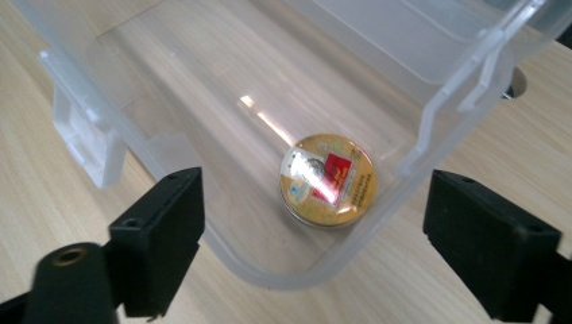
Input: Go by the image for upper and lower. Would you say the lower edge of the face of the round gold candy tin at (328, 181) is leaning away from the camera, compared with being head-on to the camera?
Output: No.
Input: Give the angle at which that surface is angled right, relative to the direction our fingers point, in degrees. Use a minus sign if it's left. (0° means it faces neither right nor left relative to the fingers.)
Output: -2
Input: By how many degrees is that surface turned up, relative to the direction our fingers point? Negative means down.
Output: 37
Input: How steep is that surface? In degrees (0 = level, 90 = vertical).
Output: 5 degrees.
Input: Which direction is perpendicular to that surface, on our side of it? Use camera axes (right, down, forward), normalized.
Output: x=-0.02, y=-0.33, z=-0.94
